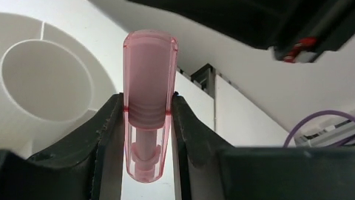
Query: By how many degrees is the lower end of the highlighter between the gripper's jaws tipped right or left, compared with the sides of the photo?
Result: Left by 3 degrees
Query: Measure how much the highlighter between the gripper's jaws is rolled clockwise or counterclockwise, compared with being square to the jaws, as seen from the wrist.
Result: Clockwise by 5 degrees
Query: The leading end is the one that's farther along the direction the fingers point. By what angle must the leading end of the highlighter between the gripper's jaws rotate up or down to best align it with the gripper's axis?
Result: Turn it down by 60 degrees
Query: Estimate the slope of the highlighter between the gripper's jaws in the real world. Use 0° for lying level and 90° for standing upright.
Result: 47 degrees
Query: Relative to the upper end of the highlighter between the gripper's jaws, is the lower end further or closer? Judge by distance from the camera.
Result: Further
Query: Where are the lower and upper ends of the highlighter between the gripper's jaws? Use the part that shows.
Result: (143, 183) and (151, 30)
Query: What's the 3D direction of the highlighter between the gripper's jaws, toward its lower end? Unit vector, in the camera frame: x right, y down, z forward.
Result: x=-0.08, y=0.90, z=0.43
